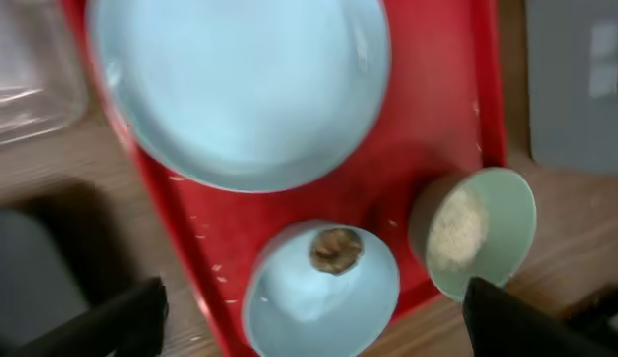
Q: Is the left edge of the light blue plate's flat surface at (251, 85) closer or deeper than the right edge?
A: closer
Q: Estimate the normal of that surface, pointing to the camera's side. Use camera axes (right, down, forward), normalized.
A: (0.31, 0.23, -0.92)
